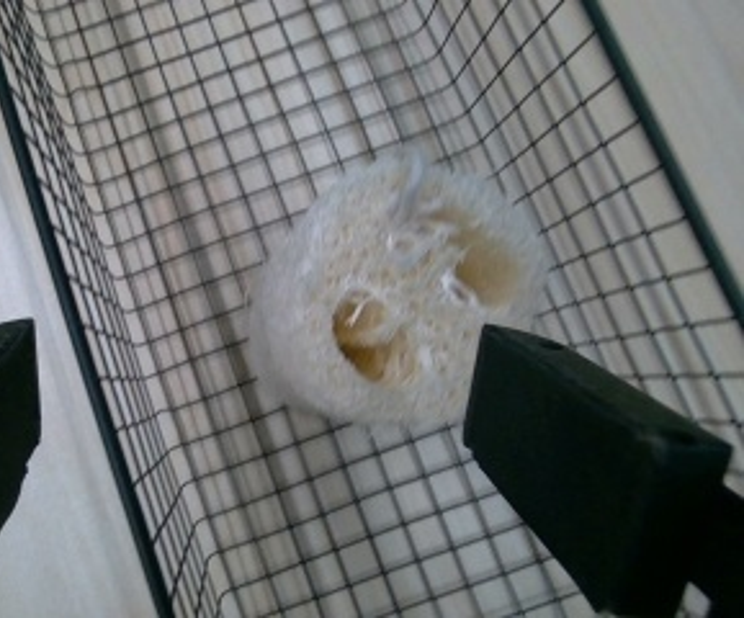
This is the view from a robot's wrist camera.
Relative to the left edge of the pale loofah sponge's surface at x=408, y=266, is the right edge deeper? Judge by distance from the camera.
yes
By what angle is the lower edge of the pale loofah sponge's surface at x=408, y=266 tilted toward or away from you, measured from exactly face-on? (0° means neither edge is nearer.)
0 degrees
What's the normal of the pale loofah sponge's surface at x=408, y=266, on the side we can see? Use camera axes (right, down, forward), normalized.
(0.39, 0.07, -0.92)
